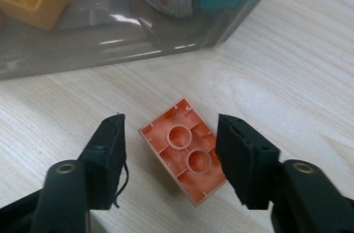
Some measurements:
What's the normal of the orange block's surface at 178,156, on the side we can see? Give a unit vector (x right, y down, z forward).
(0.14, -0.23, -0.96)
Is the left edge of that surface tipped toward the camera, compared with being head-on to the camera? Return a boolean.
true
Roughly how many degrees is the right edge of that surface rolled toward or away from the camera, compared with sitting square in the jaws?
1° away
